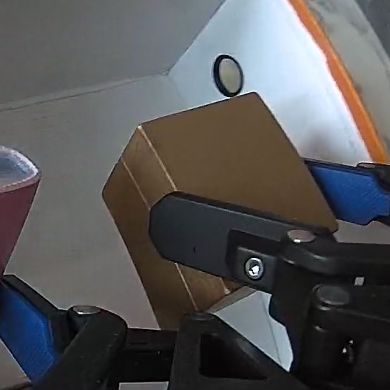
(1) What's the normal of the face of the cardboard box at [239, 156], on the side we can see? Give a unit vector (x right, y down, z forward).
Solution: [0.43, -0.49, -0.76]
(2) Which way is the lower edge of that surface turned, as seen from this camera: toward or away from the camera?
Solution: Toward the camera.
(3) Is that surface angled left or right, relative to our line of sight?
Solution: Right.
